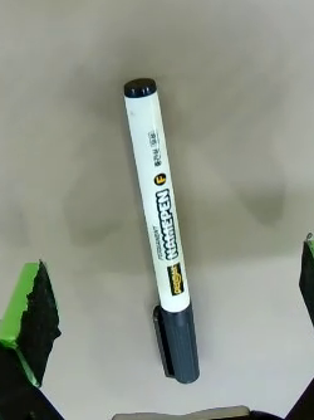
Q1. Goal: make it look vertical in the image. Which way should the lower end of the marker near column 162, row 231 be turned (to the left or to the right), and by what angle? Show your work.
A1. Ends: lower column 185, row 383; upper column 138, row 78
Result: turn it to the left by 9°

